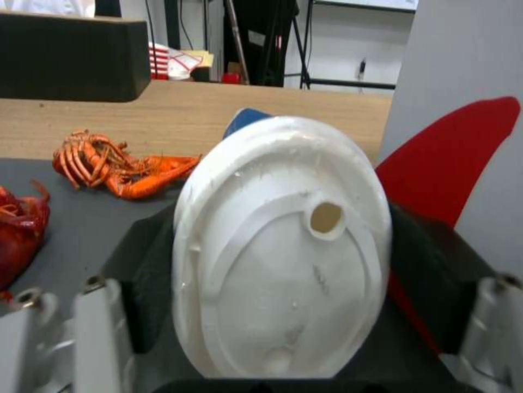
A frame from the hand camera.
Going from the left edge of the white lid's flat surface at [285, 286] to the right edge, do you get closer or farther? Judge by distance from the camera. Farther
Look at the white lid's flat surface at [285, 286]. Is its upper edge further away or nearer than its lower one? Nearer
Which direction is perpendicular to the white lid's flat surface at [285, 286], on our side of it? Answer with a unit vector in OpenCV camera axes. [0.16, 0.34, -0.93]
